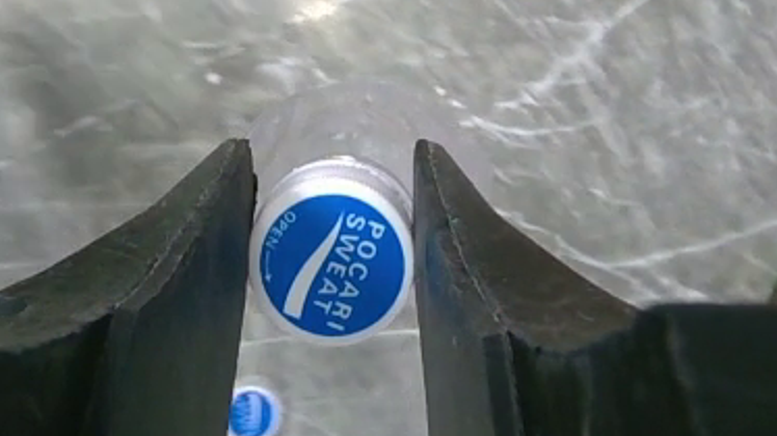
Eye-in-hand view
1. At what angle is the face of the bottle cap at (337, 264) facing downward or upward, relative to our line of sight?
23° down
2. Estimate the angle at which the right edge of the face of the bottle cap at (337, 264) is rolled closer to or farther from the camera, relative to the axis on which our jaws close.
3° closer
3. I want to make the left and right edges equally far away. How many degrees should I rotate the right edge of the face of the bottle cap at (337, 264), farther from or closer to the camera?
turn it 6° farther from the camera
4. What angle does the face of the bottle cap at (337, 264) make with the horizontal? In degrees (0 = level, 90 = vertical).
16°
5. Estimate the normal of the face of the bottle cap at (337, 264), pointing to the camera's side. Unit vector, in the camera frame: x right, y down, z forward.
[-0.04, 0.35, -0.94]
